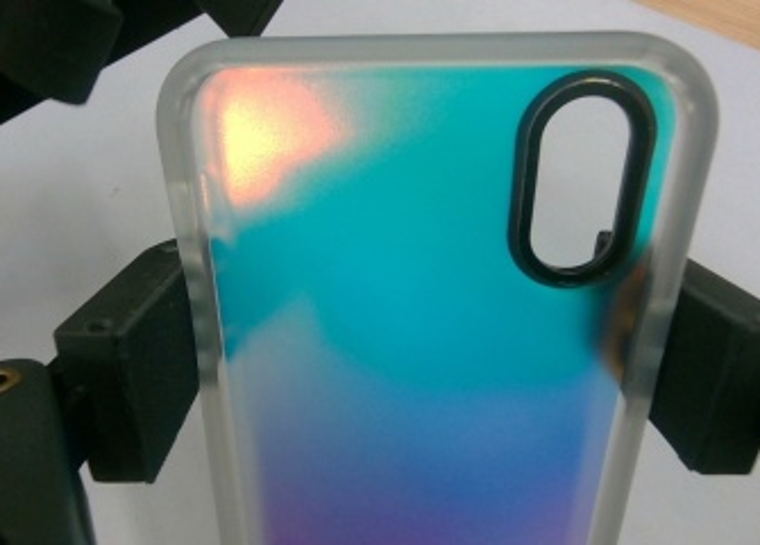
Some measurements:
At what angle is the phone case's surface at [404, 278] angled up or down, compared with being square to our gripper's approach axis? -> down by 3°
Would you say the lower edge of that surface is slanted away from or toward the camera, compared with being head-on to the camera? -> away from the camera
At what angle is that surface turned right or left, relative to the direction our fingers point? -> left by 4°
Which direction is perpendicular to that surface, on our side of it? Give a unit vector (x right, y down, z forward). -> (-0.04, 0.34, -0.94)
